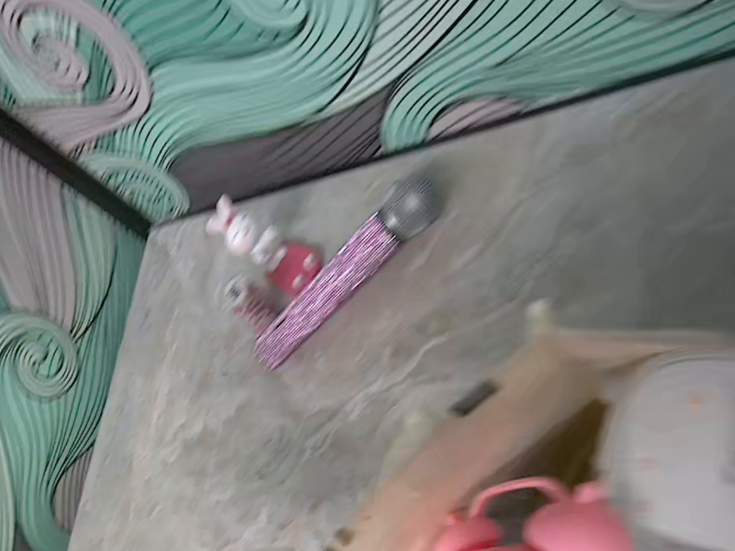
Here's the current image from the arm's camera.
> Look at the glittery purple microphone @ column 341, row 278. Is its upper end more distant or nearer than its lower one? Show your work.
Ends: upper column 432, row 182; lower column 262, row 362
Axis, lower to upper (right, down, forward): [0.73, -0.68, -0.11]
Result: nearer
